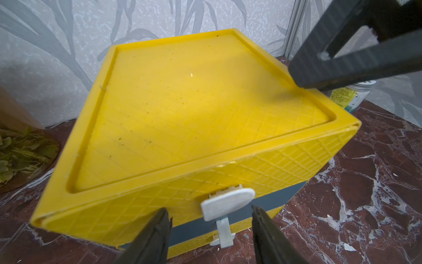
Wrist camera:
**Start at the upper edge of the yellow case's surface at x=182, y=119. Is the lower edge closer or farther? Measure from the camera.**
Closer

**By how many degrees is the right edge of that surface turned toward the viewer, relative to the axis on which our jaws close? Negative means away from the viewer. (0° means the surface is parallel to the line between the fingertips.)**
3

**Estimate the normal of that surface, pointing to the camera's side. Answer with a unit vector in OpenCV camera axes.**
(-0.04, -0.67, -0.74)

